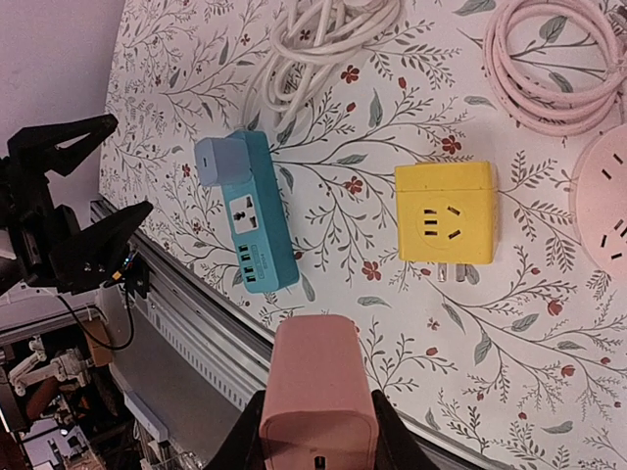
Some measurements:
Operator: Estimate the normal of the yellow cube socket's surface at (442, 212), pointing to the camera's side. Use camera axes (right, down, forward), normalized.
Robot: (-0.57, 0.17, -0.80)
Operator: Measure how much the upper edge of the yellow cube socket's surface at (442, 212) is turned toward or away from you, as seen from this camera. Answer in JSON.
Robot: {"direction": "toward", "degrees": 6}
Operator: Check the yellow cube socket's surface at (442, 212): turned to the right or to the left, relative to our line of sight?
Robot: left
